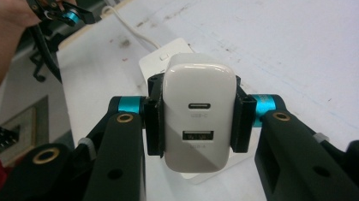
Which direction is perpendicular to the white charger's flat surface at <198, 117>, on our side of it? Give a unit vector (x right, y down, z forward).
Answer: x=-0.02, y=0.31, z=-0.95
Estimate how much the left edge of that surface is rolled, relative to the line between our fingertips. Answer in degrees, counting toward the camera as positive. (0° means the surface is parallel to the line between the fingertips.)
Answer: -2
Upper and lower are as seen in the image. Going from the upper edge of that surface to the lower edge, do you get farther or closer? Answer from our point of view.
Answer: Farther
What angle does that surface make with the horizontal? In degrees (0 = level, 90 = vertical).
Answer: 53 degrees
